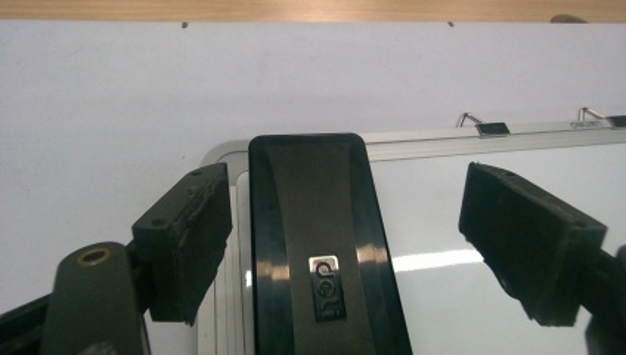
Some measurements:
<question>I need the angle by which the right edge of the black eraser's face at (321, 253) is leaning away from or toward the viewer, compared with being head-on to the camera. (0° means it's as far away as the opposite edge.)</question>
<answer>7 degrees away</answer>
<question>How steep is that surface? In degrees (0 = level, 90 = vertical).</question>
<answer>1 degree</answer>
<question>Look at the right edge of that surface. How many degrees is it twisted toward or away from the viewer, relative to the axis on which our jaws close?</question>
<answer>6 degrees away</answer>
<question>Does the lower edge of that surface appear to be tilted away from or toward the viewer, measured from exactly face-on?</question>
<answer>toward</answer>
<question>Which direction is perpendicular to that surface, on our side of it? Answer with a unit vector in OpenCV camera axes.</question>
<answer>[0.10, -0.48, -0.87]</answer>
